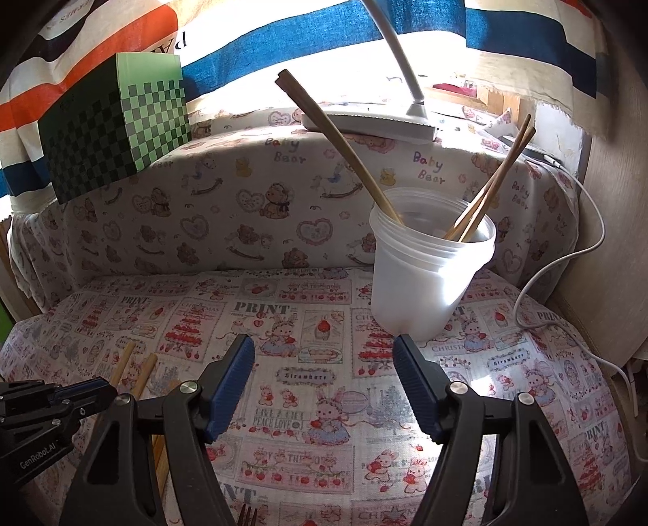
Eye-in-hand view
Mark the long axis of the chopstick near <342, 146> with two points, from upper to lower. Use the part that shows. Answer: <278, 73> and <399, 226>
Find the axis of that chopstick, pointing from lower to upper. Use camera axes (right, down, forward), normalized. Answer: x=-0.61, y=-0.68, z=-0.41
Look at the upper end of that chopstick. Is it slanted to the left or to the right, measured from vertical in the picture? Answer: Left.
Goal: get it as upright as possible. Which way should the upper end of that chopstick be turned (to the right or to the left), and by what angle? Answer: Turn it 36 degrees right.
